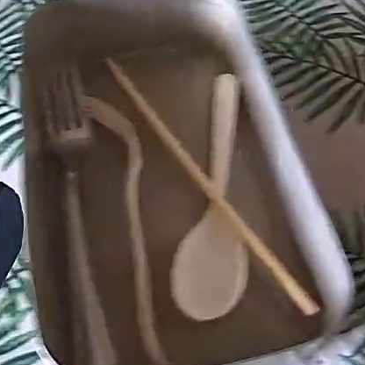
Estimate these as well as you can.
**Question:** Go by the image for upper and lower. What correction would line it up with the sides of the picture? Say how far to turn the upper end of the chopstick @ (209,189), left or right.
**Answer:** Turn it 40° right.

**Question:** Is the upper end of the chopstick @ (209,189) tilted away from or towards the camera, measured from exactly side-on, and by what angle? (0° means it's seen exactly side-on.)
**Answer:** 28° away from the camera.

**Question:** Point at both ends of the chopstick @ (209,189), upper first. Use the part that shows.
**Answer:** (106,59) and (316,313)

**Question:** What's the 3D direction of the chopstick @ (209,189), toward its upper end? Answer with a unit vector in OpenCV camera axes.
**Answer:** x=-0.54, y=-0.70, z=0.47

